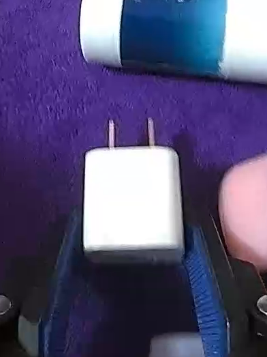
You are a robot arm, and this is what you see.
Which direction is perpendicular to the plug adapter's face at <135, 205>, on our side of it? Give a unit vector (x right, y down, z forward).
[-0.08, -0.37, -0.92]
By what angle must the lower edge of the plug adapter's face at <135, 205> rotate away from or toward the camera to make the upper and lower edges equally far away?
turn it 18 degrees away from the camera
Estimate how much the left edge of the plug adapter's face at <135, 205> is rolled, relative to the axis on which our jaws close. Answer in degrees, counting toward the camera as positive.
-5
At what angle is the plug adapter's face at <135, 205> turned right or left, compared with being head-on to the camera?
5 degrees left
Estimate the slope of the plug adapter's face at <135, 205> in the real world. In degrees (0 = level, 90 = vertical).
1 degree
